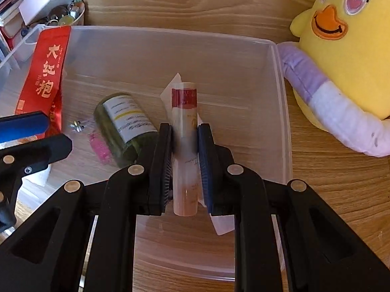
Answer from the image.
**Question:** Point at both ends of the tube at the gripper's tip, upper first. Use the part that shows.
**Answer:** 183,82 and 186,216

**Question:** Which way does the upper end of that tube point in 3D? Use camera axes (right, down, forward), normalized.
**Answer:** [-0.03, -1.00, 0.08]

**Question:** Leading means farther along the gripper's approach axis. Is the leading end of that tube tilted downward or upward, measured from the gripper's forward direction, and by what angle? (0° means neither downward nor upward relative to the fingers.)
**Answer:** up by 52°

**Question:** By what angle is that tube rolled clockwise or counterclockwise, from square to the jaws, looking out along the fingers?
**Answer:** CCW by 1°

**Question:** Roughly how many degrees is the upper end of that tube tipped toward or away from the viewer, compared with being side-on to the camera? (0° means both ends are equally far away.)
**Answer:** away by 4°

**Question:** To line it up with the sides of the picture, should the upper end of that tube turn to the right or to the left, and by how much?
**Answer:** turn it right by 1°

